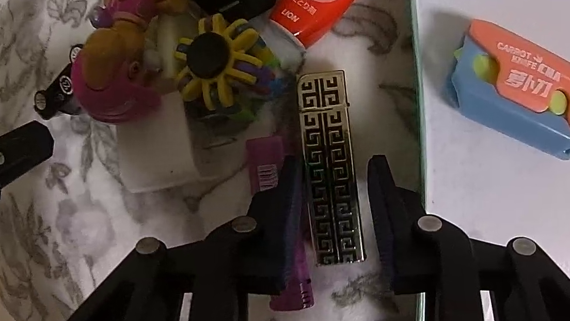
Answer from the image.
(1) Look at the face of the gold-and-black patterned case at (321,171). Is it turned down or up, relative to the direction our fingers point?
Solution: up
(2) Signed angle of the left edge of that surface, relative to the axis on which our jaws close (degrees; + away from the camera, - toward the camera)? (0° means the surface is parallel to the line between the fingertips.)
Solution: 4
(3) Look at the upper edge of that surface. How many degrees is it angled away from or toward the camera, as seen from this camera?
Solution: toward by 3 degrees
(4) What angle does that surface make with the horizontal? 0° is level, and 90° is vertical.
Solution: 3 degrees
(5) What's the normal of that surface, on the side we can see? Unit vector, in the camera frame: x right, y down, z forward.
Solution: (-0.21, 0.02, -0.98)
